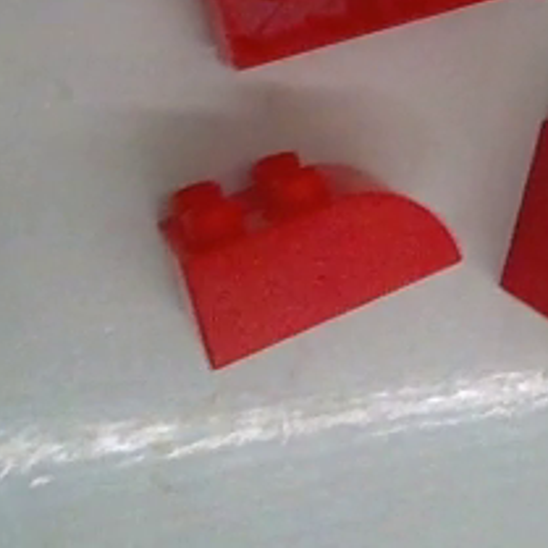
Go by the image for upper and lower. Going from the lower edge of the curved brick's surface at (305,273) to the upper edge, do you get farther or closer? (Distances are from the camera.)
Closer

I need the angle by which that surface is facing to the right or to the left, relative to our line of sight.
16° right

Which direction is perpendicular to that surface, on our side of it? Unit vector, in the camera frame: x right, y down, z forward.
(0.24, 0.27, -0.93)

